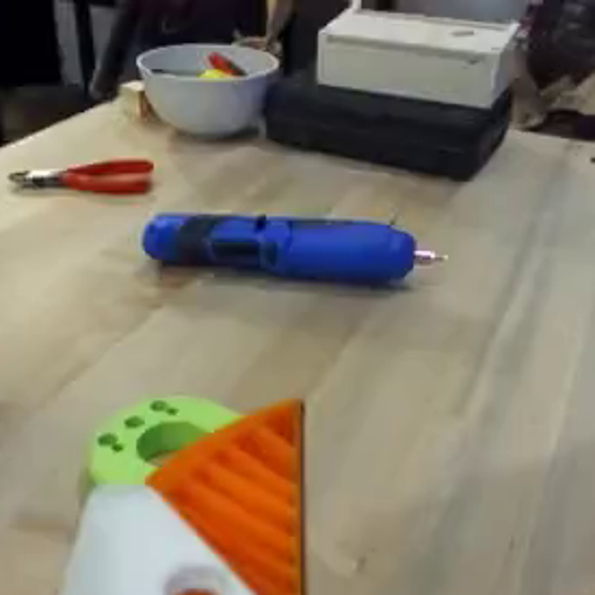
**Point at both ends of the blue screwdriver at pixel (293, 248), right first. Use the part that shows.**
(442, 260) and (143, 235)

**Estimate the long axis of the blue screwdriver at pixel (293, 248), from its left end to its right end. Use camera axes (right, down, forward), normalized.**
x=0.98, y=0.09, z=-0.15

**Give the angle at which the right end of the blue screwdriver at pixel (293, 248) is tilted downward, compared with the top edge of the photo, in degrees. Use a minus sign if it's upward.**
5

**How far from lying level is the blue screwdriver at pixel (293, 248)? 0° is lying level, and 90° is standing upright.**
2 degrees

